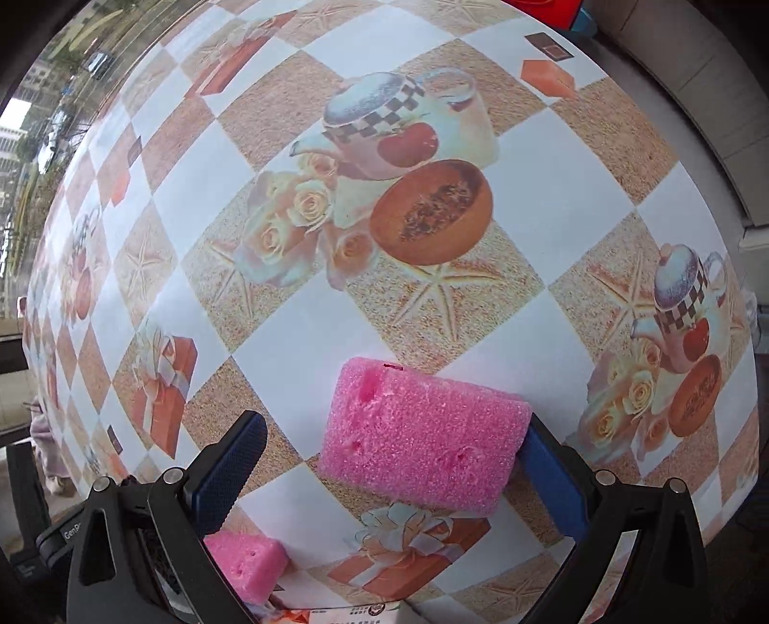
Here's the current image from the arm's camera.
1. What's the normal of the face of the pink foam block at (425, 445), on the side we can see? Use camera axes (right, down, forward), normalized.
x=-0.11, y=-0.06, z=-0.99
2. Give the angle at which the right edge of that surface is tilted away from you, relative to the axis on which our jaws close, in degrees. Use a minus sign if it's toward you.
-6
